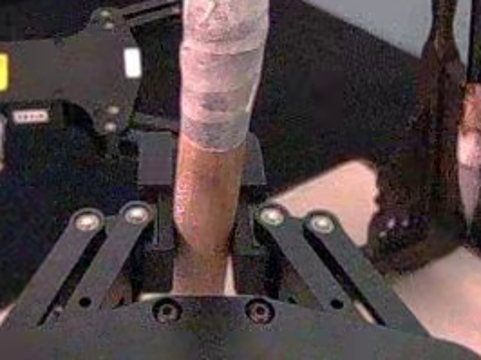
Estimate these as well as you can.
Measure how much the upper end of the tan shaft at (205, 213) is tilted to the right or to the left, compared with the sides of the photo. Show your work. Ends: upper (210, 136); lower (199, 295)
Result: right by 4°
